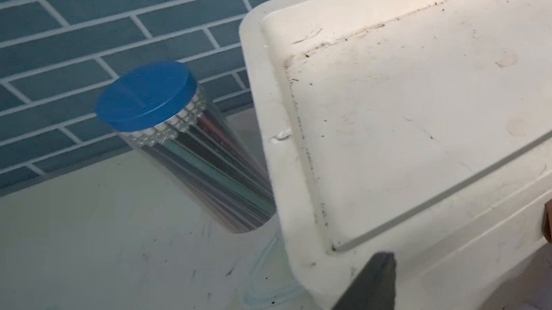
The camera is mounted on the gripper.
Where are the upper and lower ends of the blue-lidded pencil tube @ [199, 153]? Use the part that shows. [129, 72] and [262, 225]
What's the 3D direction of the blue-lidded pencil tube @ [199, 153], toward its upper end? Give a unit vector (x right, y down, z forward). x=-0.39, y=-0.61, z=-0.69
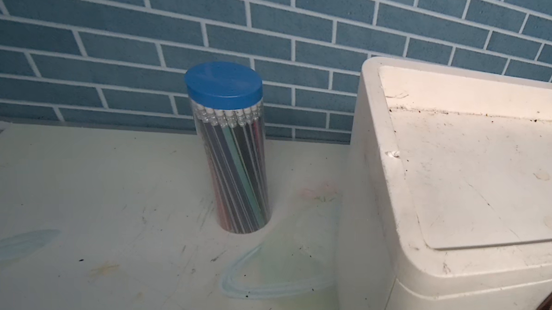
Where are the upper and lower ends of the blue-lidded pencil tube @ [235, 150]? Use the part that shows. [222, 61] and [247, 233]
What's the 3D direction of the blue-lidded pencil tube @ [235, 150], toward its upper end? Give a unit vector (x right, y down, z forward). x=-0.03, y=-0.78, z=-0.62
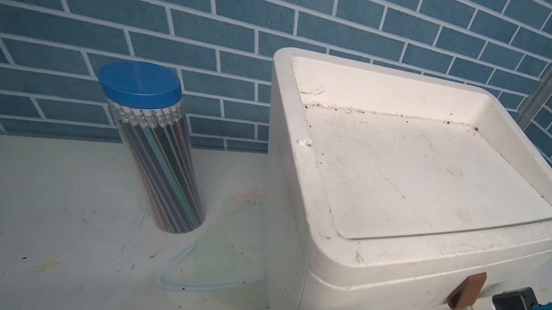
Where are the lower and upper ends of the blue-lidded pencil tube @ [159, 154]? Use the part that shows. [182, 232] and [130, 61]
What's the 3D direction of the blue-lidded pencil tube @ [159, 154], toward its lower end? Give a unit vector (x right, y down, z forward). x=-0.07, y=0.81, z=0.58
